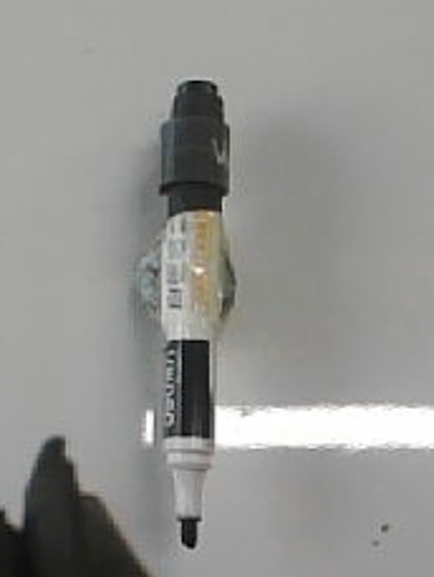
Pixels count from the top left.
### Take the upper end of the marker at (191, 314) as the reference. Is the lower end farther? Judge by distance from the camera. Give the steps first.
Ends: lower (188, 547); upper (195, 81)
Axis, upper to lower (right, down, forward): (-0.01, 0.99, -0.17)
Result: nope

